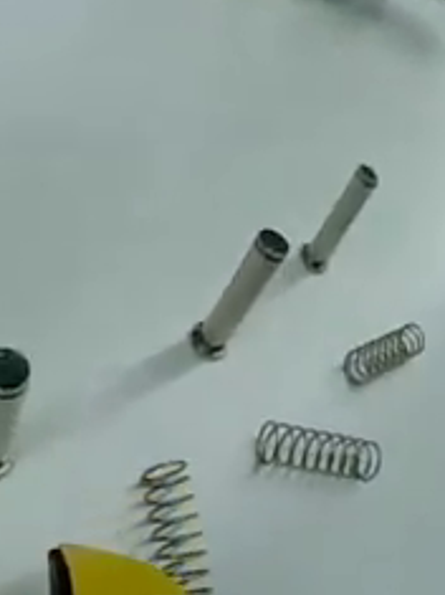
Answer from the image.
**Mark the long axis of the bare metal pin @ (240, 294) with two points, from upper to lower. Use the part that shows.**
(278, 233) and (199, 353)

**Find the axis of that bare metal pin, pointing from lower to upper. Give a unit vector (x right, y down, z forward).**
[0.39, -0.59, -0.71]

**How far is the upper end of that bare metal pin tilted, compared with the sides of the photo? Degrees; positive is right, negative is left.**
33

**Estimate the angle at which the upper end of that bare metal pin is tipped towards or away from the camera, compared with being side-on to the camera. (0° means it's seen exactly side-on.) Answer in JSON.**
{"direction": "towards", "degrees": 45}

